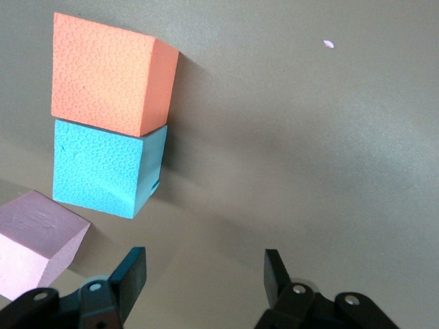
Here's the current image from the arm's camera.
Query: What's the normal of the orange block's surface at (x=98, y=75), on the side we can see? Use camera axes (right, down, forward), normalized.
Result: x=-0.10, y=0.31, z=-0.94
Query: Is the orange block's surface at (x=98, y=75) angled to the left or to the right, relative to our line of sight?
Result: left
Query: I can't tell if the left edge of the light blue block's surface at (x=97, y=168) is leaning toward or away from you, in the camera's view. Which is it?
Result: away
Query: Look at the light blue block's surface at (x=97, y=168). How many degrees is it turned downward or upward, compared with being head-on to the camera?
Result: down by 21°
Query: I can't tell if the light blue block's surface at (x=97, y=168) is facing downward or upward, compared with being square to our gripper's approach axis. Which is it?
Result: down
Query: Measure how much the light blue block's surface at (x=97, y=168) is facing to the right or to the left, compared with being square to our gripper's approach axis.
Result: left by 4°
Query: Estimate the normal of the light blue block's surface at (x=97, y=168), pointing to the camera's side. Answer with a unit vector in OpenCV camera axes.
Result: x=-0.08, y=0.30, z=-0.95
